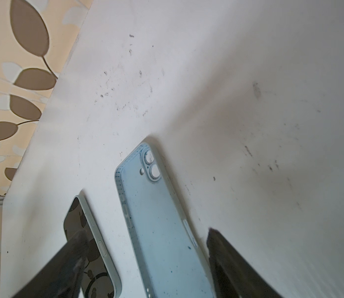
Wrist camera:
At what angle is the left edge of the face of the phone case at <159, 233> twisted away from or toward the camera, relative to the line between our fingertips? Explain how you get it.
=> Normal (right, down, forward): (-0.55, -0.12, -0.83)
Line between the fingertips: (0.99, 0.01, 0.16)
Result: 42° away
